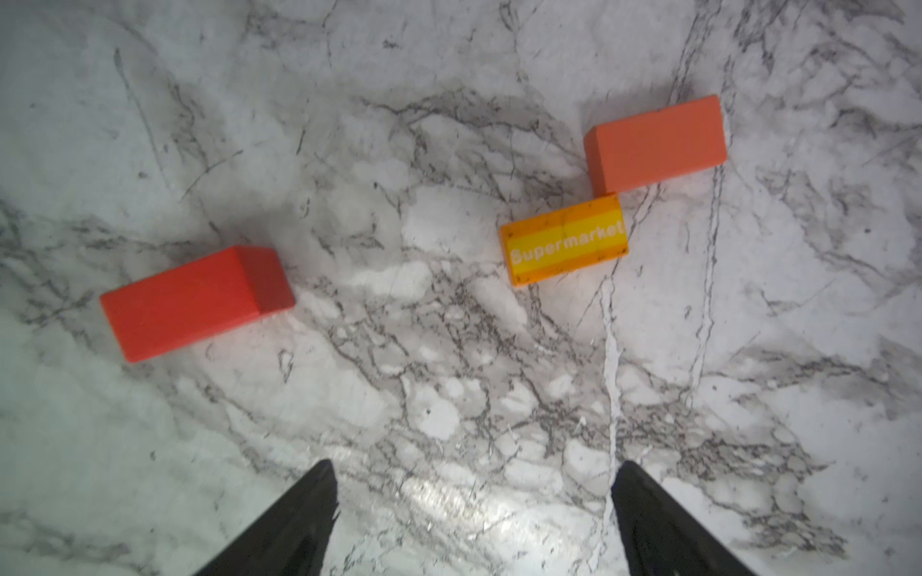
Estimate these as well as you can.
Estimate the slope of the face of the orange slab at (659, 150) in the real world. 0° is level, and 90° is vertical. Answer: 1°
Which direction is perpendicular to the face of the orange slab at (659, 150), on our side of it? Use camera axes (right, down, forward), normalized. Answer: [0.00, 0.10, -0.99]
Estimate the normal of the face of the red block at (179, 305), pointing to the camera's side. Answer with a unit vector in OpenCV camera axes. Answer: [0.00, 0.09, -1.00]
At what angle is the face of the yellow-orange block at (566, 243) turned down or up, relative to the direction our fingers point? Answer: 21° up
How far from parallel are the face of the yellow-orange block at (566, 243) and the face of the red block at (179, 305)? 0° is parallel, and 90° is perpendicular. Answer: 1°
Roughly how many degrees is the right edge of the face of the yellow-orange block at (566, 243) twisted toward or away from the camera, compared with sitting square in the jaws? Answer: 2° away
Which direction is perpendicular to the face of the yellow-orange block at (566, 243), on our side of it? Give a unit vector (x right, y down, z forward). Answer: [0.01, 0.07, -1.00]
